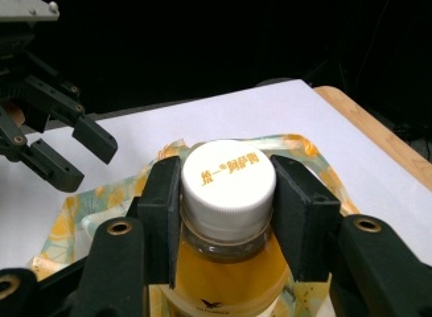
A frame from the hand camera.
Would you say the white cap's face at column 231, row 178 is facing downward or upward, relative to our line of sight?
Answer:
Upward.
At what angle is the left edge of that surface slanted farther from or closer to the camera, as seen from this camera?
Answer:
5° closer to the camera.
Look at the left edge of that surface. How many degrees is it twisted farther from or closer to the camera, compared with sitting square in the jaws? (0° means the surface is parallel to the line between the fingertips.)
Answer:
1° farther from the camera.
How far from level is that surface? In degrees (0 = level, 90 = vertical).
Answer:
4°.
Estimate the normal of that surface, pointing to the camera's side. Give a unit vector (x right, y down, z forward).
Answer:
x=0.03, y=-0.71, z=-0.70
